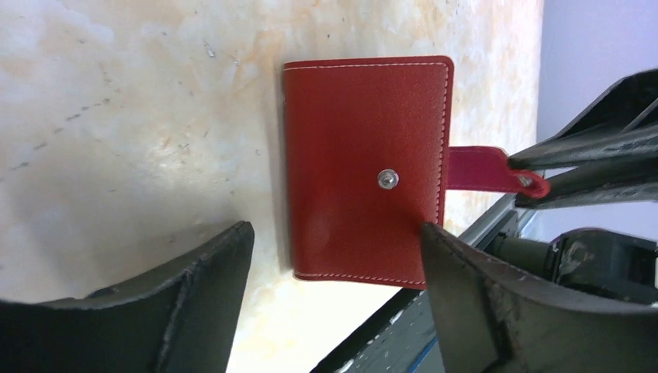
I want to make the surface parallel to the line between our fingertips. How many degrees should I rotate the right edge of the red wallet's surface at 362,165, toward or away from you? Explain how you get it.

Normal (right, down, forward): (-0.26, 0.18, -0.95)
Line between the fingertips: (1.00, 0.00, -0.02)
Result: Turn it 14° away from me.

